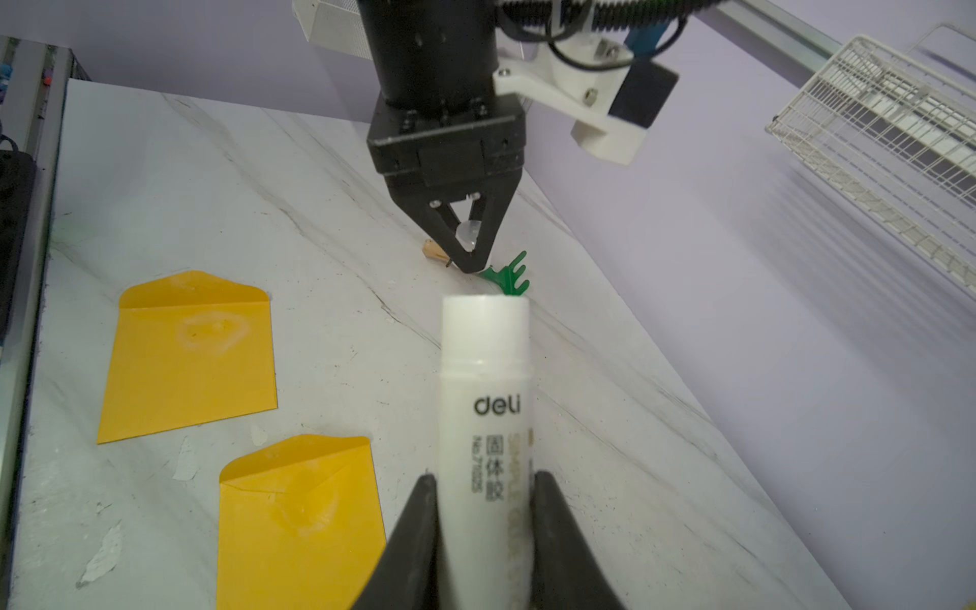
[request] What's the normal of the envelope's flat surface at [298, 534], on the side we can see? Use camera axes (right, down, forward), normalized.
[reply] x=0.42, y=-0.58, z=-0.70
